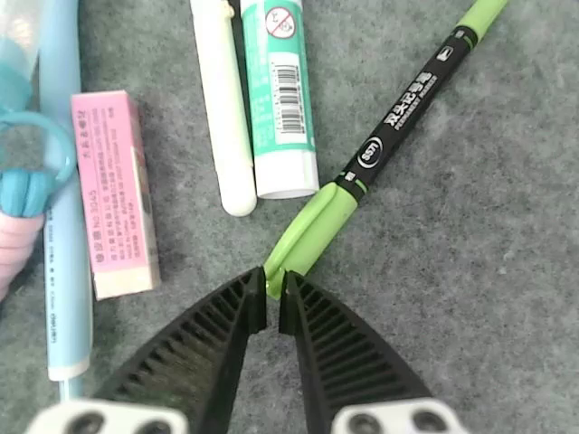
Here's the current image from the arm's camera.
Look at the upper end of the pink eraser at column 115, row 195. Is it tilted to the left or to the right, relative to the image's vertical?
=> Left.
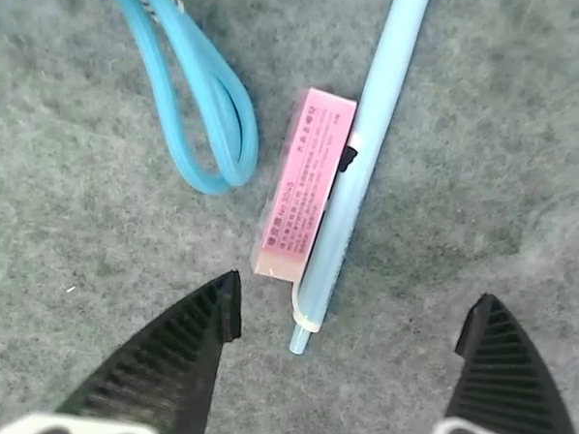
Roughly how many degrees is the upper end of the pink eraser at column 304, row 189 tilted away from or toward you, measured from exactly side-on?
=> Toward by 3°.
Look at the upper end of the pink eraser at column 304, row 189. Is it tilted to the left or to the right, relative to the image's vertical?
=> Right.
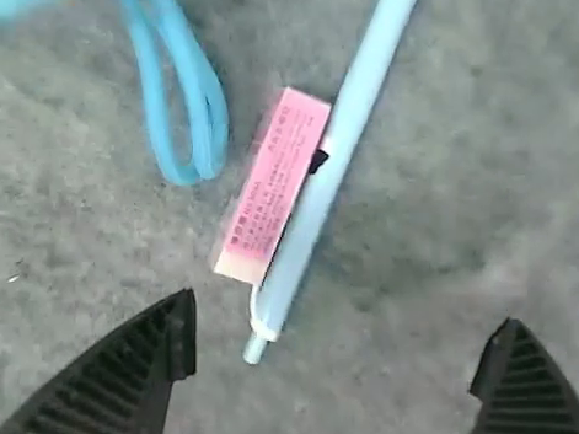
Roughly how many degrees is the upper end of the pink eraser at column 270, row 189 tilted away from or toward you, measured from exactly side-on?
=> 0°.
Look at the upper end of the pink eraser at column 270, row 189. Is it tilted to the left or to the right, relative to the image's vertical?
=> Right.
